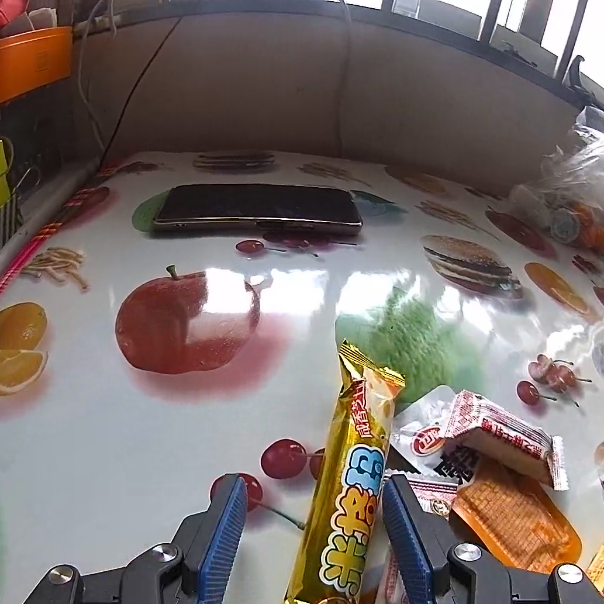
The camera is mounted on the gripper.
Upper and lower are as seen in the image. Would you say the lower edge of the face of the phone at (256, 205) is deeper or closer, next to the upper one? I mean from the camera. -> Closer.
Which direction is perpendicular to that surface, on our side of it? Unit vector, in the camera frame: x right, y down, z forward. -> (0.10, -0.74, -0.66)
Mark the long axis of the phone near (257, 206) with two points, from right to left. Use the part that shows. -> (362, 214) and (152, 210)
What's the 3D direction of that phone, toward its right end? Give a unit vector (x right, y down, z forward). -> (0.99, 0.04, 0.11)
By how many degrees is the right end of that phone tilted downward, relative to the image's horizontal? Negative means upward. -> 1
